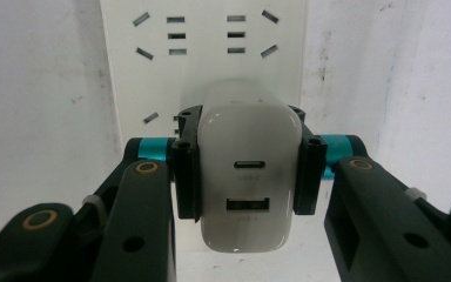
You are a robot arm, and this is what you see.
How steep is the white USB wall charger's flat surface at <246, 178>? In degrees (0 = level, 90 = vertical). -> 2 degrees
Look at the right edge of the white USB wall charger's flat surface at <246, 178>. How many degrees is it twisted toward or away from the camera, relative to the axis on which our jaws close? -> toward by 1 degree
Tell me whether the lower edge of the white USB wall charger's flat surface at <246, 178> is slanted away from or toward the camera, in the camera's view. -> away
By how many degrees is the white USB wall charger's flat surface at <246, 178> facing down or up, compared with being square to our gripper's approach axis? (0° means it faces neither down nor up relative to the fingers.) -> down by 1 degree
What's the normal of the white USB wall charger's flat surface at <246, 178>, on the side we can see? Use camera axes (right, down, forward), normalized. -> x=0.02, y=0.32, z=-0.95
